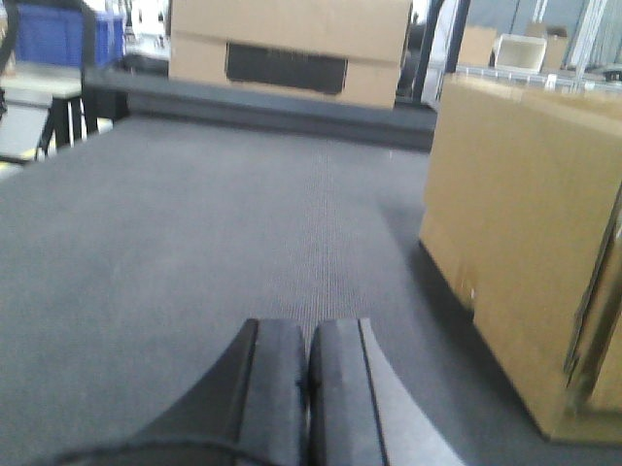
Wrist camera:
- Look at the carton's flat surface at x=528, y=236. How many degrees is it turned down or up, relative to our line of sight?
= 1 deg up
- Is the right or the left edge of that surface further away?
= The left edge
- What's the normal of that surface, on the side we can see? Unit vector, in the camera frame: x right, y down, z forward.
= [-1.00, -0.02, -0.06]
